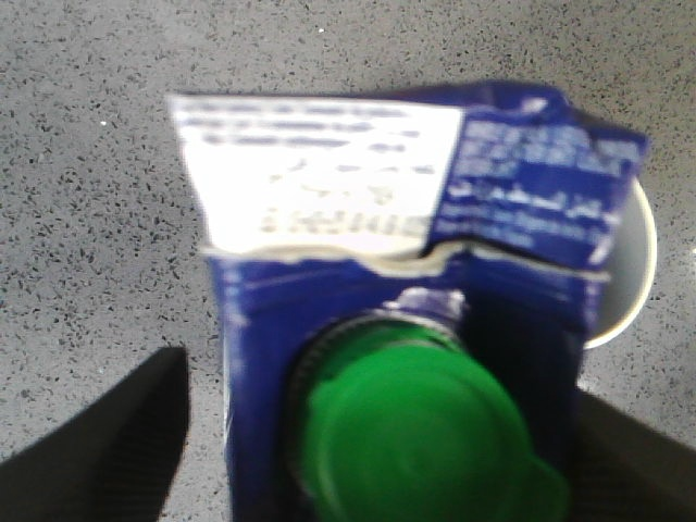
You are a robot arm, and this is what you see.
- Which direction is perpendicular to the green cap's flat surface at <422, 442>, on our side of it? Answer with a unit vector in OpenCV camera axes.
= x=0.14, y=-0.04, z=-0.99
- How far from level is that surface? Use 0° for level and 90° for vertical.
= 7 degrees
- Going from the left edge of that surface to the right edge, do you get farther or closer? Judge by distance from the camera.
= farther
